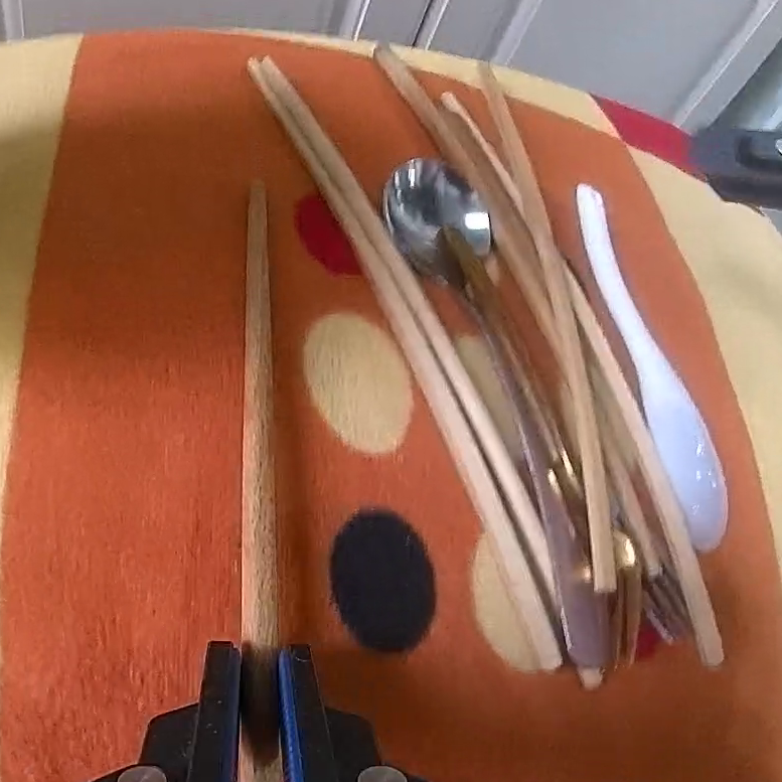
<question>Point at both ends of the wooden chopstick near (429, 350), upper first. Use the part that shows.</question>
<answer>(255, 58) and (561, 665)</answer>
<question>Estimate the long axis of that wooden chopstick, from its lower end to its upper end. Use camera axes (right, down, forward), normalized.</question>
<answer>[-0.39, -0.87, 0.31]</answer>
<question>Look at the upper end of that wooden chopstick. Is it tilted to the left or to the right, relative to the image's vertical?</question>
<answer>left</answer>
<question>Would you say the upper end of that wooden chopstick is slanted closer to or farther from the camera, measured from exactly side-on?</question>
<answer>farther</answer>
